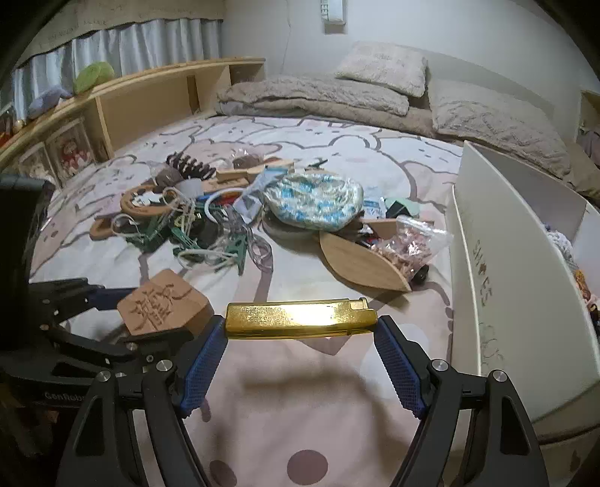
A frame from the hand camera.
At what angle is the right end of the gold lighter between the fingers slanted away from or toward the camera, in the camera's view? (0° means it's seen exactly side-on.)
Away by 2°
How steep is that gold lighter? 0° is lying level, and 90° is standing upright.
3°
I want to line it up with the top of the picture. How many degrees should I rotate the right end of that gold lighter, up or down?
Turn it down by 2°
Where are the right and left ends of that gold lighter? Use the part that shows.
377,315 and 224,321
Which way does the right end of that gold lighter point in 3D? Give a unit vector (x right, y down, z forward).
x=1.00, y=-0.03, z=0.03
